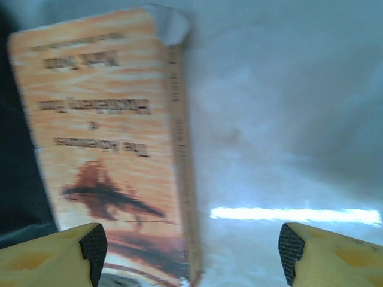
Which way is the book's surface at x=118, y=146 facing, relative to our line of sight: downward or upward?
Down
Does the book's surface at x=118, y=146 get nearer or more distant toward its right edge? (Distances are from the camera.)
Nearer
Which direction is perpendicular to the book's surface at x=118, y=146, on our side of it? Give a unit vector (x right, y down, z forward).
(-0.39, 0.35, -0.85)
